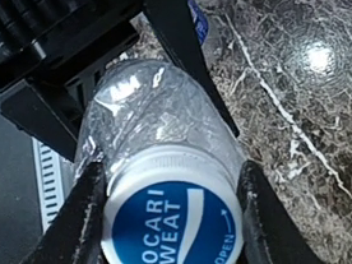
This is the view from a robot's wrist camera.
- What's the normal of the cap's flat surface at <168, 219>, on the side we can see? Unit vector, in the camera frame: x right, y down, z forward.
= x=0.04, y=0.13, z=-0.99
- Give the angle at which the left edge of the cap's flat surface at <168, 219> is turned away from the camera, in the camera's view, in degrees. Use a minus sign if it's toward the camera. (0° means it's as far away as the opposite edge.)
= -2
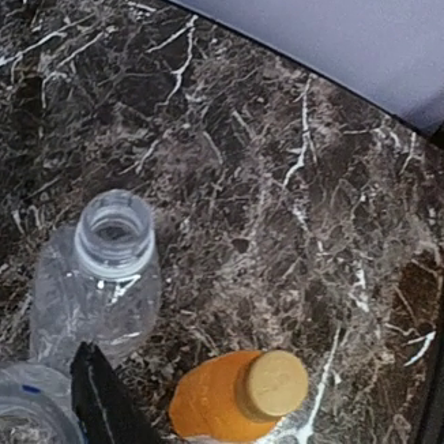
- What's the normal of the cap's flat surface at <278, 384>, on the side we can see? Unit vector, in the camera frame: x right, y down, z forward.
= x=0.30, y=-0.48, z=-0.82
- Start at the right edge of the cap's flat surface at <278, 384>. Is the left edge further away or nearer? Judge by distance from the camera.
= Nearer.
